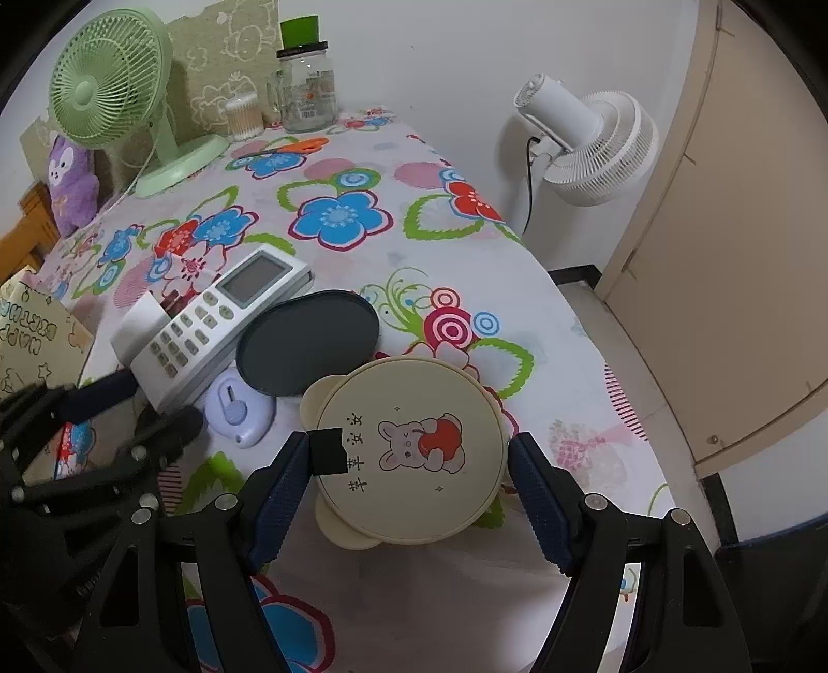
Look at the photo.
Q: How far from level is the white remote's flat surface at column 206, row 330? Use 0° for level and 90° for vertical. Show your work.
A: Normal (right, down, forward): (0.08, -0.60, -0.80)
Up: (0.02, -0.57, -0.82)
Result: 4°
